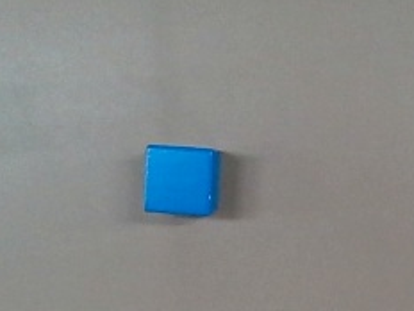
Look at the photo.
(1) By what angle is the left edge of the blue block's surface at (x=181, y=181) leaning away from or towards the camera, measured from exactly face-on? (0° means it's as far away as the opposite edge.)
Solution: Away by 11°
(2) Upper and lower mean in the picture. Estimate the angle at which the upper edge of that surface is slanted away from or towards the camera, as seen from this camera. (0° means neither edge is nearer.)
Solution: Towards by 2°
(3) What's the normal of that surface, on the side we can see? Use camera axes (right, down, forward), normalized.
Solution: [-0.16, -0.01, -0.99]
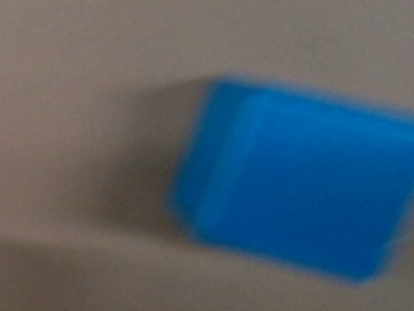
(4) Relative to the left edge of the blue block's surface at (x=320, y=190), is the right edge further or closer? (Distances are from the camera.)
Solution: Further
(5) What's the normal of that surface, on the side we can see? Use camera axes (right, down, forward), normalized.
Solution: [0.20, 0.16, -0.97]
